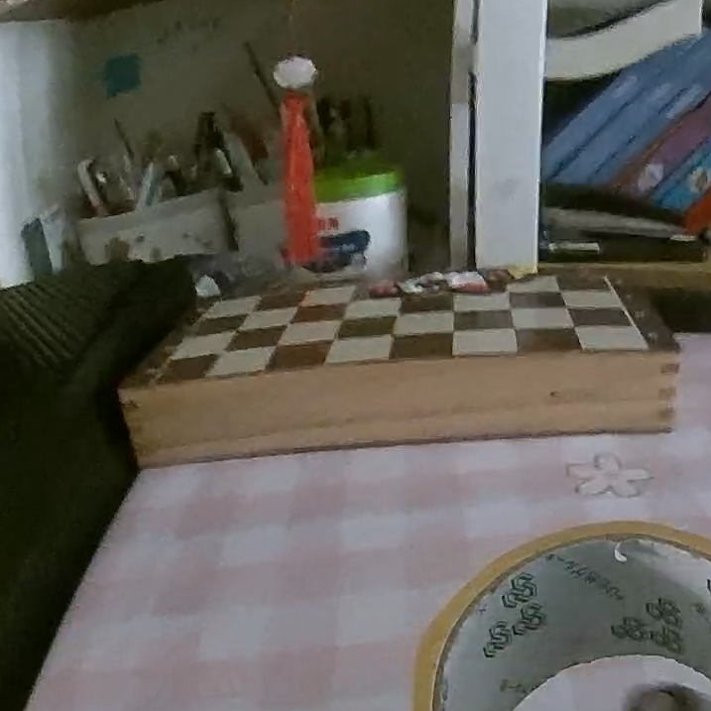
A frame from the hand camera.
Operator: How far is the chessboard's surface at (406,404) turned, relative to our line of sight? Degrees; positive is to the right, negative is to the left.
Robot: -4
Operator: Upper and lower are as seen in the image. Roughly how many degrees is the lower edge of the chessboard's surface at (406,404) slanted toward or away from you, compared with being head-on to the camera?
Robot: away by 20°
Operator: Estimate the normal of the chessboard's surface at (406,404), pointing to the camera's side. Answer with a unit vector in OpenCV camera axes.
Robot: x=-0.13, y=0.28, z=-0.95
